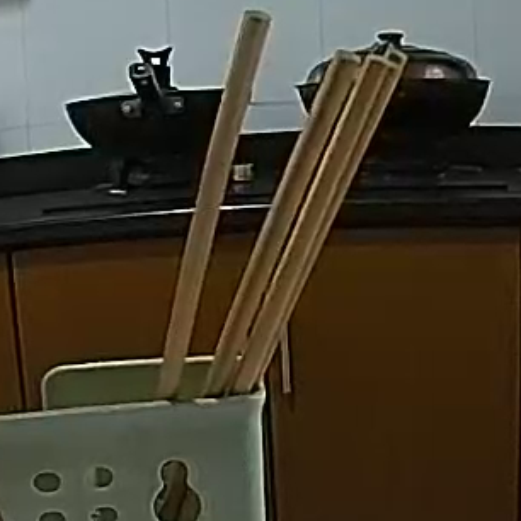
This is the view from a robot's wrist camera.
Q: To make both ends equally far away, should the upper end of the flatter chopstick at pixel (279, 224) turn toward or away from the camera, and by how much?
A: turn it away from the camera by 15°
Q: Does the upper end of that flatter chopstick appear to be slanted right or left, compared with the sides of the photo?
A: right
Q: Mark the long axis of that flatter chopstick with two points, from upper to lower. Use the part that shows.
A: (351, 54) and (210, 396)
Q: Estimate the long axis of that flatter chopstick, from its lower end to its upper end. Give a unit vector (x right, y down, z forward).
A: [0.35, -0.89, -0.28]
